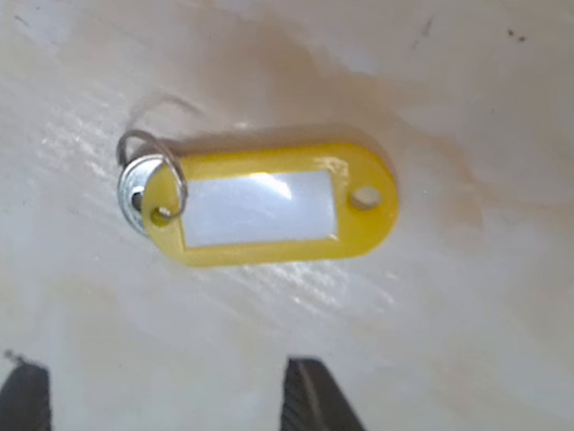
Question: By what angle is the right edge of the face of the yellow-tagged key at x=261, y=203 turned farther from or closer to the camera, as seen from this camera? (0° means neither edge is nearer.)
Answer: Closer by 5°.

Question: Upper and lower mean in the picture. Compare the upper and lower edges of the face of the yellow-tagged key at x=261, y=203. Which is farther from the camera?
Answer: Lower.

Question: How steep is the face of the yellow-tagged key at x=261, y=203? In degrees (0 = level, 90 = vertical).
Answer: 1°.

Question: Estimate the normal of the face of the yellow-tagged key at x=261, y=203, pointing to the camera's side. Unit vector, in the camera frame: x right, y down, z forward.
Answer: (-0.04, 0.48, -0.88)

